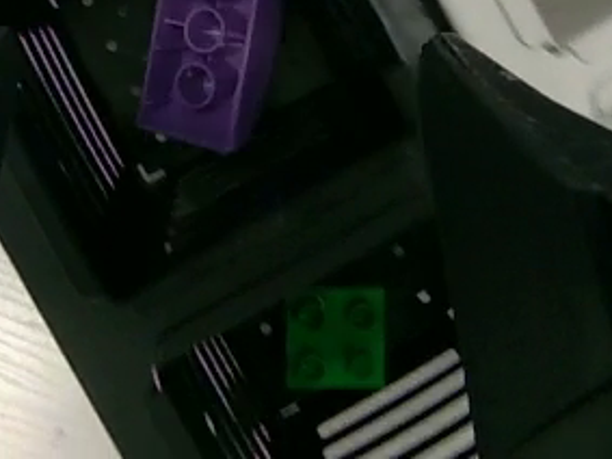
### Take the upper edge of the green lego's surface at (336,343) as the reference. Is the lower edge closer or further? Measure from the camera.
further

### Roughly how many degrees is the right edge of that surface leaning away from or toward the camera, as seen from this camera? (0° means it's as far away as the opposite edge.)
away by 4 degrees

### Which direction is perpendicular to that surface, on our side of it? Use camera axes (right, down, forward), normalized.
[0.03, 0.10, -0.99]

